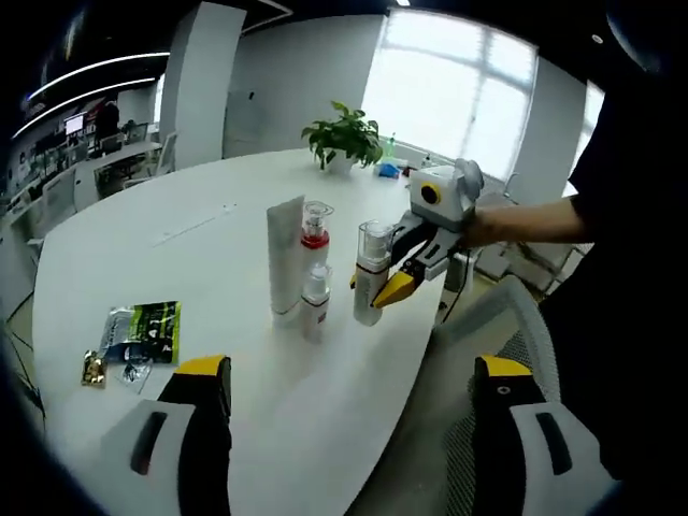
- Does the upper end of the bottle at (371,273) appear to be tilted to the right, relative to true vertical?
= No
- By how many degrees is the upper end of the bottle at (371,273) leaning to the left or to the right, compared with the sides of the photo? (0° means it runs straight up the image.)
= 9 deg to the right
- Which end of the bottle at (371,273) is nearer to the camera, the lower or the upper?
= The upper end
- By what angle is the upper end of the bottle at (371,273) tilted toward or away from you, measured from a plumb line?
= 4 deg away from me
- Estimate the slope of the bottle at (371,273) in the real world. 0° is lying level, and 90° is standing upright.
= 81 deg
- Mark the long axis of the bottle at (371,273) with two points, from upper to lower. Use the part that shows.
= (378,221) and (362,324)
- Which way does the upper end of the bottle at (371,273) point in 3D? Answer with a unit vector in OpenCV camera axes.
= [0.07, -0.88, -0.48]
